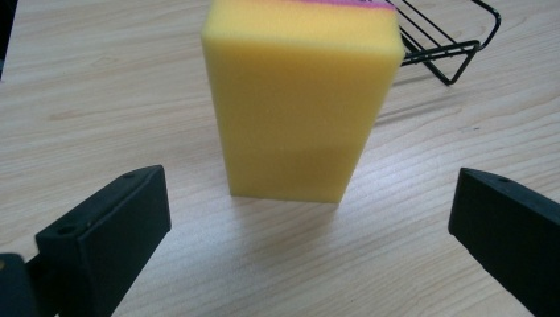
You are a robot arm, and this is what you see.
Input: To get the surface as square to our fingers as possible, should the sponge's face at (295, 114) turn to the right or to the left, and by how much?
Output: turn it 3° right
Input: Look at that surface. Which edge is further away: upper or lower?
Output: lower
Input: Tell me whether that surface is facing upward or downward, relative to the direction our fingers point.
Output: down
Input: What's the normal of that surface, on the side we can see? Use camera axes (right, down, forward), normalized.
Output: (-0.05, 0.80, -0.59)
